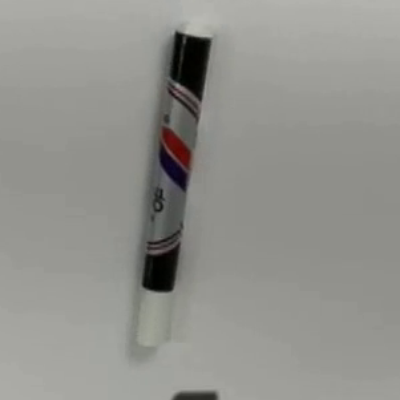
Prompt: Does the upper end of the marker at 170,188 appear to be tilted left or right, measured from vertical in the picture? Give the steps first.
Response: Ends: upper 193,24; lower 148,346
Result: right

